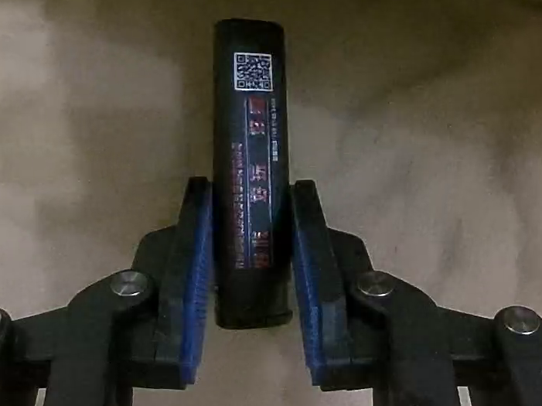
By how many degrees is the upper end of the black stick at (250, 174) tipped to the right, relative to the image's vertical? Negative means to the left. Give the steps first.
Ends: upper (247, 18); lower (252, 329)
Result: -1

